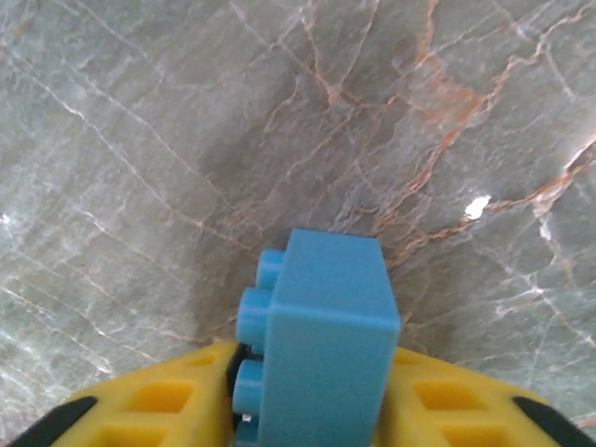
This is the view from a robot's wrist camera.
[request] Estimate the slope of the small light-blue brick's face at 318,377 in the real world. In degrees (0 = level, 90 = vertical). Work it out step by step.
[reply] Normal (right, down, forward): (-0.08, 0.39, -0.92)
Up: (-0.09, 0.35, -0.93)
Result: 3°
